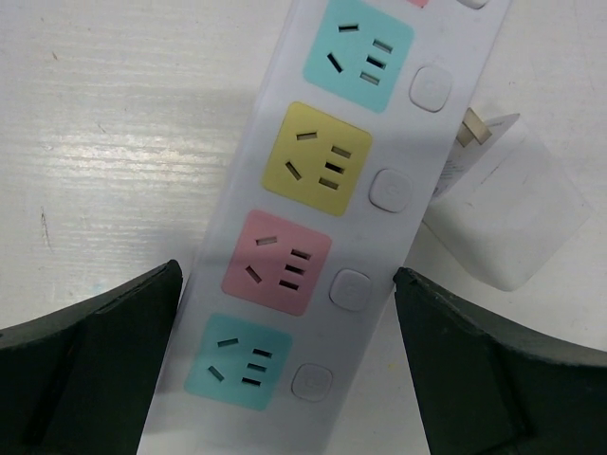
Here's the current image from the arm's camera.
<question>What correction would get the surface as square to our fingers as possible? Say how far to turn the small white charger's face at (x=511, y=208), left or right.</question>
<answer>turn it left by 13°</answer>
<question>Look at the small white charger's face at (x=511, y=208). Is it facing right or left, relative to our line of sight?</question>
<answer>right</answer>
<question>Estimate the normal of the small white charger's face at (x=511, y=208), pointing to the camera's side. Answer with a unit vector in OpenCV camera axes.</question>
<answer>x=0.17, y=0.12, z=-0.98</answer>
